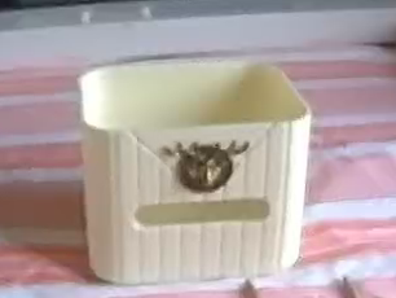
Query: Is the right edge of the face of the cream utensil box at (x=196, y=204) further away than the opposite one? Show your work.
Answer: Normal (right, down, forward): [0.16, 0.42, -0.89]
Result: Yes
